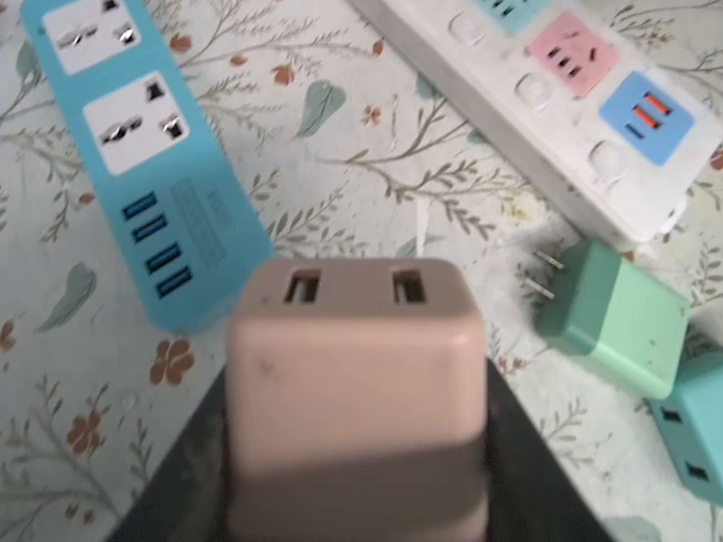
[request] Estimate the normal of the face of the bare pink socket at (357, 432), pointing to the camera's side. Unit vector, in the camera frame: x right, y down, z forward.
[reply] (-0.01, 0.37, -0.93)
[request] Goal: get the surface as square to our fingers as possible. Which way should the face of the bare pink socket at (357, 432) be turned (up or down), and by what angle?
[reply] turn it 22 degrees down
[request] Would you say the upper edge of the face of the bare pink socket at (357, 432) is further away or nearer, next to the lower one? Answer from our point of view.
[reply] nearer
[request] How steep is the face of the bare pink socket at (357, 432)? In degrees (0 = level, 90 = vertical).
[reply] 30 degrees
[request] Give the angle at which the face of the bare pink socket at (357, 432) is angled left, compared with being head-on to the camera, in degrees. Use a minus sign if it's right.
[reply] 1
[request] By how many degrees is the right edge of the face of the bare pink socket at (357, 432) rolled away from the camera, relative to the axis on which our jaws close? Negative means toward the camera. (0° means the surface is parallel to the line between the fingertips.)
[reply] -2
